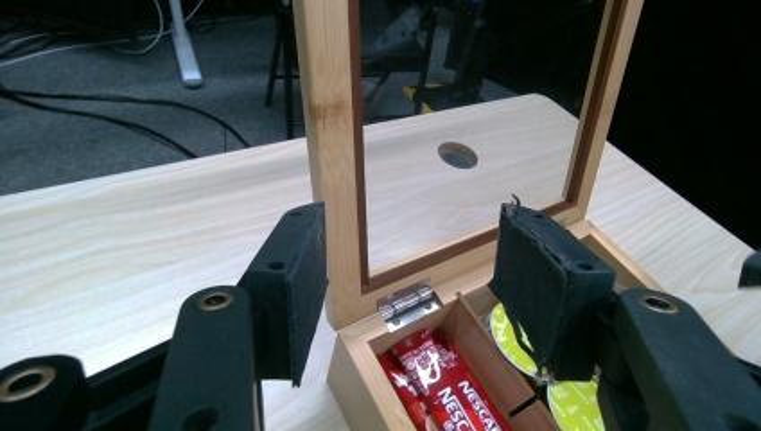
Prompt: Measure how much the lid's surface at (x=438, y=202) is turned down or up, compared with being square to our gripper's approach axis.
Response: Down by 7 degrees.

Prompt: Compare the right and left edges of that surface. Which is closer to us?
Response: Left.

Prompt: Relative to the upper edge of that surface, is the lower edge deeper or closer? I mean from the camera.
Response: Deeper.

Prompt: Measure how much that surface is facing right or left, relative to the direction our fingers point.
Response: Right by 36 degrees.

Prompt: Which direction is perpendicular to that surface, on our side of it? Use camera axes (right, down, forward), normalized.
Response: x=0.58, y=0.33, z=-0.74

